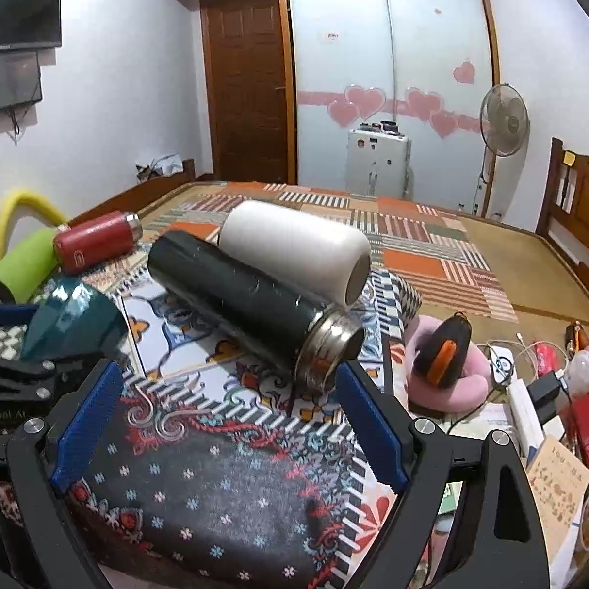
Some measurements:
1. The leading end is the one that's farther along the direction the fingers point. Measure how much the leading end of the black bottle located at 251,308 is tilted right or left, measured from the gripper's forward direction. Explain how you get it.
Ends: left 152,246; right 349,368
Axis, right to left (right, down, forward): [-0.78, -0.41, 0.48]
Fingers: [-0.22, -0.28, 0.93]
Result: Left by 42°
